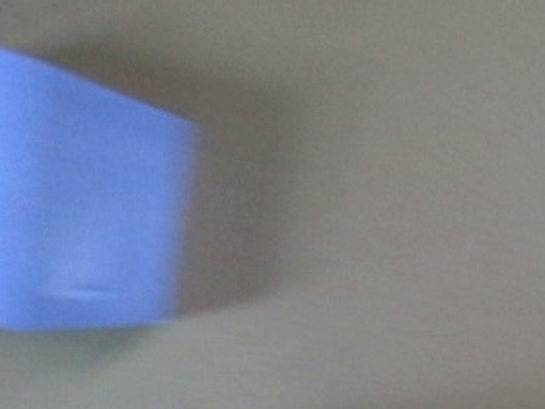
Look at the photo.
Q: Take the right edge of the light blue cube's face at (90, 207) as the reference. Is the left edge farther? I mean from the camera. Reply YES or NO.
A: NO
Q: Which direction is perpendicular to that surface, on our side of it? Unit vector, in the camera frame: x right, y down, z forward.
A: x=0.89, y=0.17, z=-0.42
